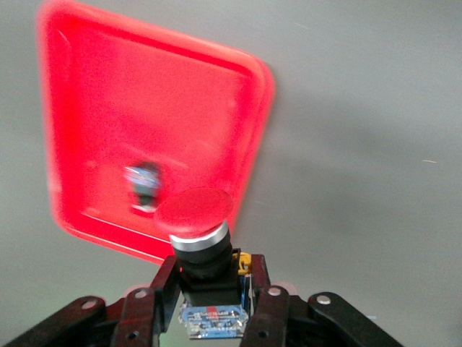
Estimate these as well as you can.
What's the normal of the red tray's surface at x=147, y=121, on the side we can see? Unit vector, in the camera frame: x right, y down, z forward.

x=-0.17, y=0.45, z=-0.88

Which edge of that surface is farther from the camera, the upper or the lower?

lower

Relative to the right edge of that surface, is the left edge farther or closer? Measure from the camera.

farther

